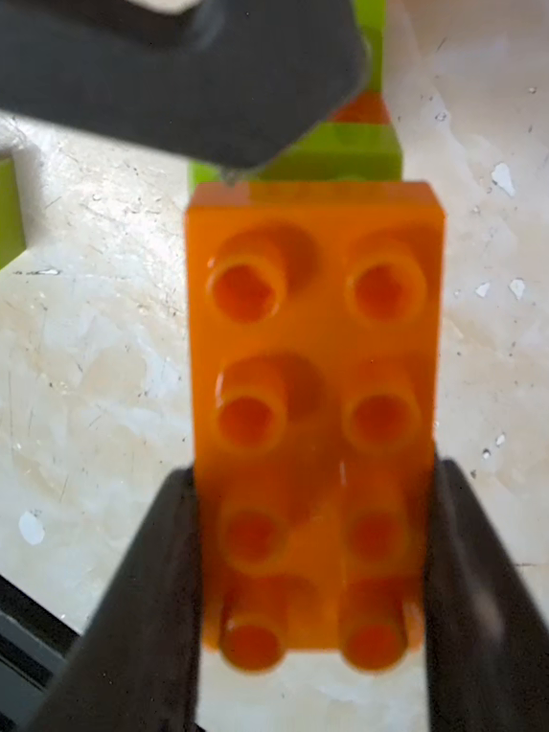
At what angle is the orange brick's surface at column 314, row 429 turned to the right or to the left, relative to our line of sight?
Left by 1 deg
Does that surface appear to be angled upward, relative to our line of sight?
No
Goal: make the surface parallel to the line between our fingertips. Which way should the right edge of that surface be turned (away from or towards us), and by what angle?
Turn it away from us by 1 deg
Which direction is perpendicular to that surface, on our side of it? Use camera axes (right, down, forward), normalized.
(-0.07, 0.49, -0.87)
